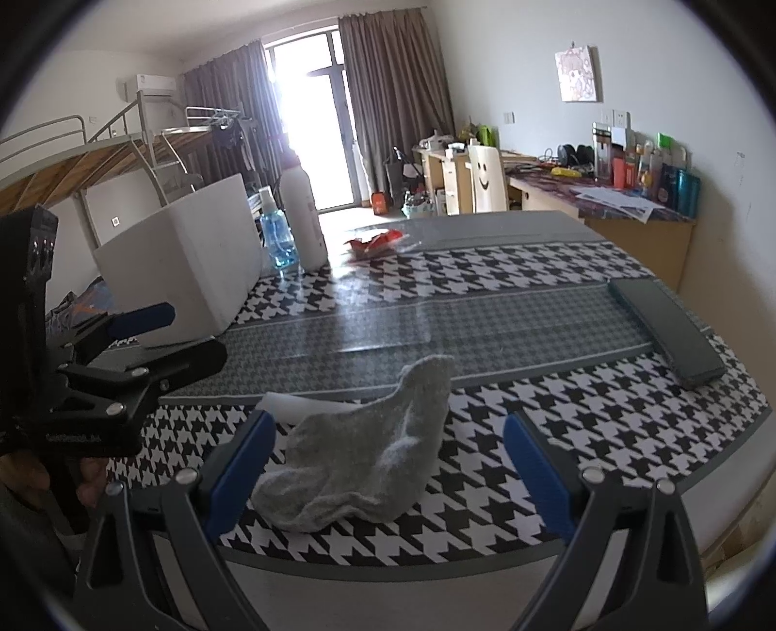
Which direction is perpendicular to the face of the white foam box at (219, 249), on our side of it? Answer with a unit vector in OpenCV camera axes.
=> [0.99, -0.11, -0.06]
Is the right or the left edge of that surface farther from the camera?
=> the right edge
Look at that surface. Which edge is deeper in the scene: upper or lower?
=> the upper edge
